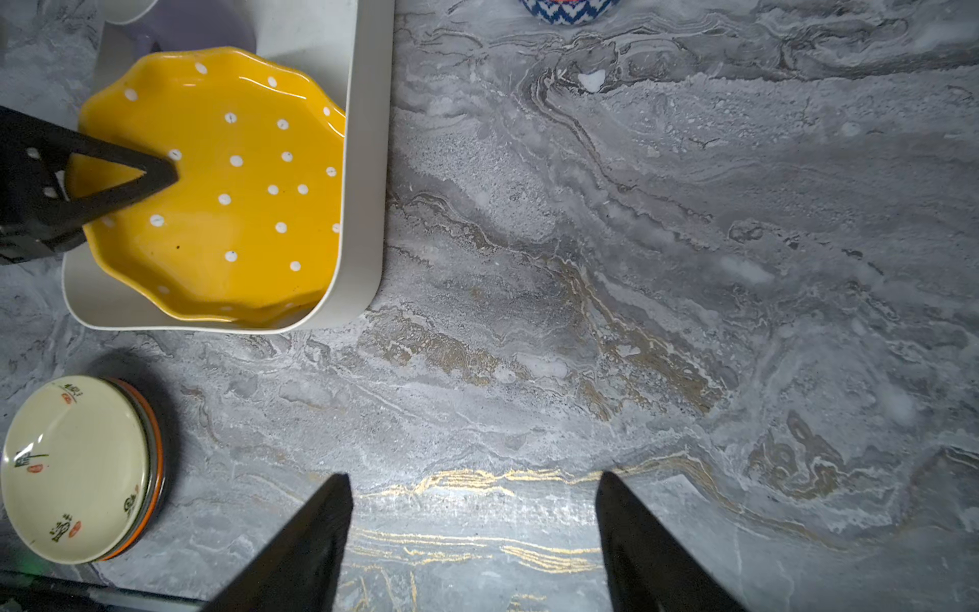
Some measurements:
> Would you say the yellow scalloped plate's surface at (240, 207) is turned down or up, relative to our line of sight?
up
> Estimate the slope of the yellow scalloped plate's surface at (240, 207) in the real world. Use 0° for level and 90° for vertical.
29°
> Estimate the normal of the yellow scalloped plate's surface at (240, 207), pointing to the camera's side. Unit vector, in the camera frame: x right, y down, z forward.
(0.33, -0.08, -0.94)
